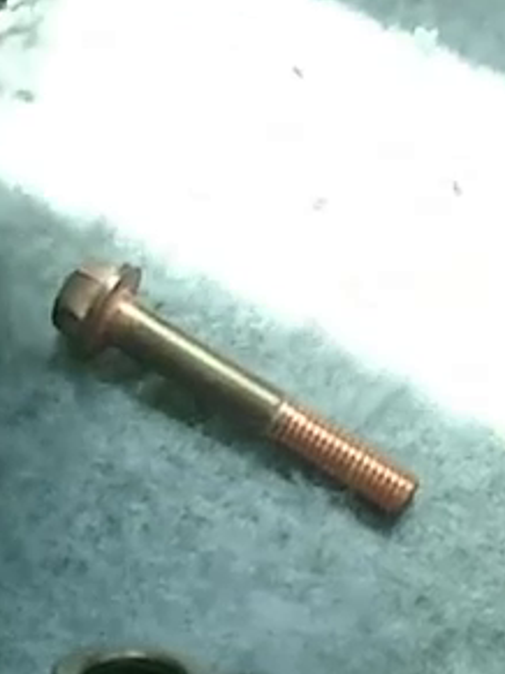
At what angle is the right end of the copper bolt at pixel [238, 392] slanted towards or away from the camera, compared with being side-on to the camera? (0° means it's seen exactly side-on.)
5 degrees towards the camera

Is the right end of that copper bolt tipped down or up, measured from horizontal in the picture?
Down

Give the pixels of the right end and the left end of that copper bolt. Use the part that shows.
[412, 499] and [63, 285]

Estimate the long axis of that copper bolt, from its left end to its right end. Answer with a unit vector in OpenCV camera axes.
(0.85, 0.51, -0.11)

